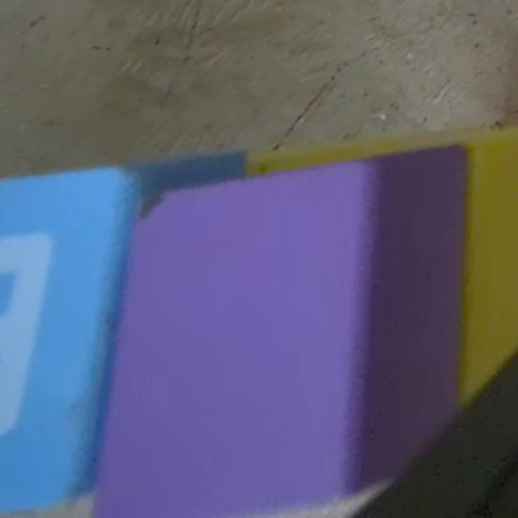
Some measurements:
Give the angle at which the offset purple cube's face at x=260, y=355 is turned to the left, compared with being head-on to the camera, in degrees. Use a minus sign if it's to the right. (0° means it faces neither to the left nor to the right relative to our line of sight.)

45

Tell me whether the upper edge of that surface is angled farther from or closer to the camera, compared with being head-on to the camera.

Closer.

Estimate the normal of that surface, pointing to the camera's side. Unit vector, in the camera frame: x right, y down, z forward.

(-0.71, 0.09, -0.70)

